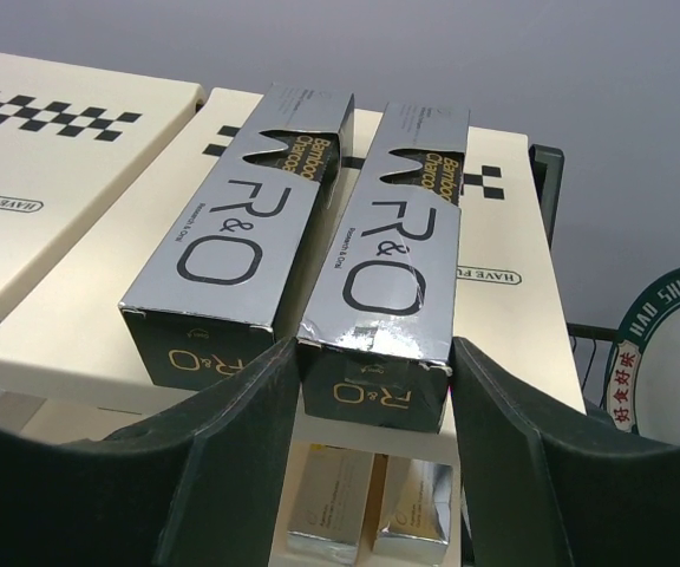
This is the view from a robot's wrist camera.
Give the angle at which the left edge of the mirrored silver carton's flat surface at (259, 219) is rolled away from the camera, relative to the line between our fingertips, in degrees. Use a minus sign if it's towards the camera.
-6
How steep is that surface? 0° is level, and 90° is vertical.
0°
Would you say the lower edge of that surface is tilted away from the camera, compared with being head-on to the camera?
no
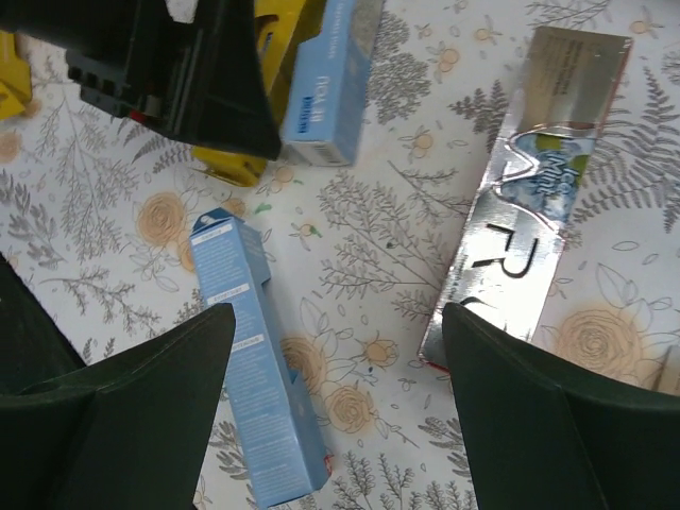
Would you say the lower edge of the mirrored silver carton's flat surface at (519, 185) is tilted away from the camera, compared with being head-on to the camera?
no
